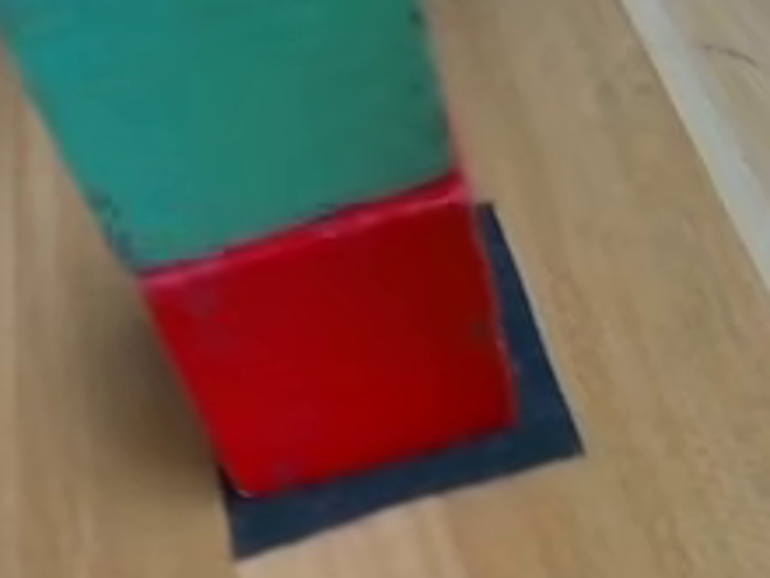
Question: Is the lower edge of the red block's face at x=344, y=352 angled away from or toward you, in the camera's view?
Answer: away

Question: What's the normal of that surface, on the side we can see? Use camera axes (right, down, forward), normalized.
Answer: (0.15, 0.64, -0.75)

